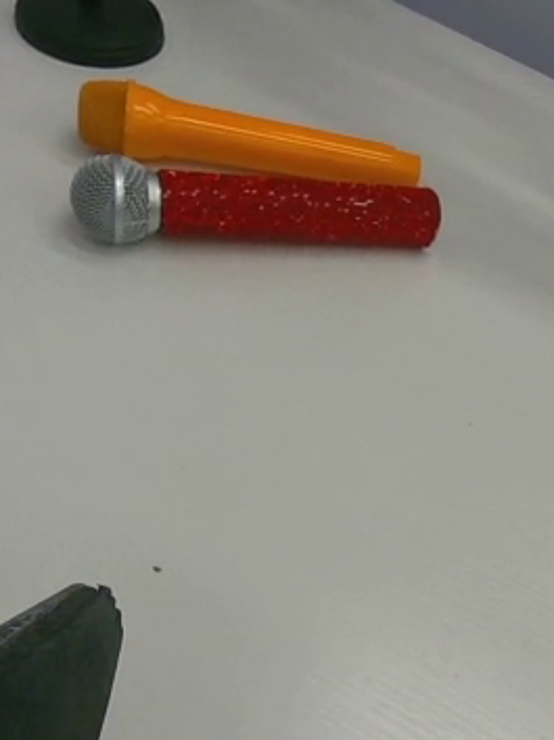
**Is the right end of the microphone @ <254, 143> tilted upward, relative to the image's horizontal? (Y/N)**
N

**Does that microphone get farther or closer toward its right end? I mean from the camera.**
farther

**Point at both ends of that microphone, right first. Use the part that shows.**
<419, 172> and <78, 113>

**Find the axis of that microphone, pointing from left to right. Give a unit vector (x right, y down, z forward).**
[0.98, 0.08, 0.20]

